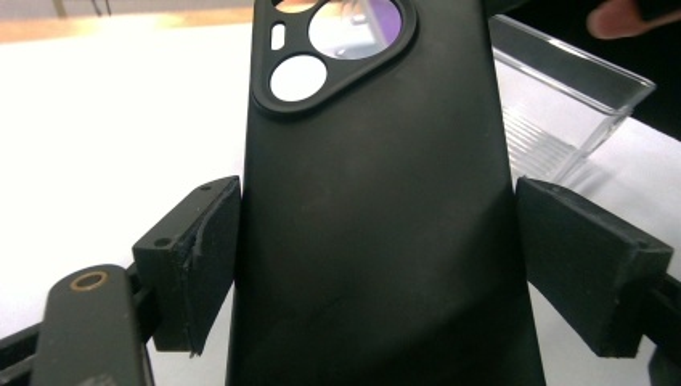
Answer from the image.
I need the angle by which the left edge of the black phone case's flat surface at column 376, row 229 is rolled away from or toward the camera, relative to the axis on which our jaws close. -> Away by 4°.
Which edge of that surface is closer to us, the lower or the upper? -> Lower.
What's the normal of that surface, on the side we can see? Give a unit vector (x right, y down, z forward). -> x=-0.07, y=-0.31, z=-0.95
